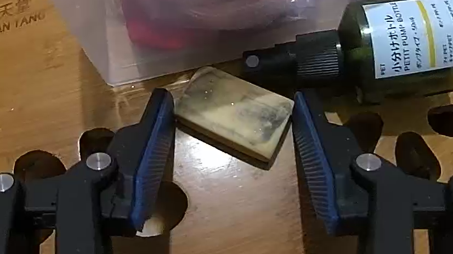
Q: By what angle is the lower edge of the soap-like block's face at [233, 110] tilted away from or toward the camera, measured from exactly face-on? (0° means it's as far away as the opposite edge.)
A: 20 degrees toward
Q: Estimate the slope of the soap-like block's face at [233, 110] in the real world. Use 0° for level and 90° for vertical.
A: 5 degrees
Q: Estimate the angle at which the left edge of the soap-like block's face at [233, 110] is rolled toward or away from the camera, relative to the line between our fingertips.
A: 2 degrees away
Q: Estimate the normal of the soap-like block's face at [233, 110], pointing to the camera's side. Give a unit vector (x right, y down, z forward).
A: [-0.04, -0.29, -0.96]
